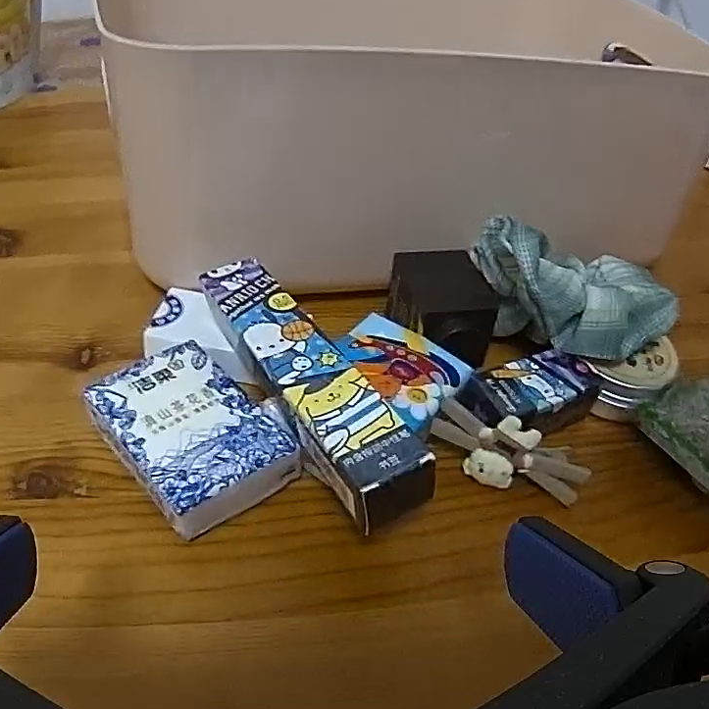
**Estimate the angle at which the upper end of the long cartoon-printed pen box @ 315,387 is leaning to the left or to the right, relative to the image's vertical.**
37° left.

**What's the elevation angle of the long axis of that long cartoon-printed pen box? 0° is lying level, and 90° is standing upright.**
1°.

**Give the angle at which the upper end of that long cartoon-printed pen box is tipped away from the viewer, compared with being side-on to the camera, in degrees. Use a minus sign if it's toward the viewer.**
40

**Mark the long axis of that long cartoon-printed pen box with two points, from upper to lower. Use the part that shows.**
219,261 and 410,512

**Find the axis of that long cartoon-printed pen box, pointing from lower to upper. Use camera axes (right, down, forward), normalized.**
x=-0.51, y=-0.60, z=0.62

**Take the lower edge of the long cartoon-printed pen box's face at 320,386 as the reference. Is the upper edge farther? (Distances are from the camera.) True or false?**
True.

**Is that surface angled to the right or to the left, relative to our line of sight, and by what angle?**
3° left.

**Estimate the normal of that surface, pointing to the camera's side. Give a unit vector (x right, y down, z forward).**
x=-0.01, y=-0.73, z=-0.68

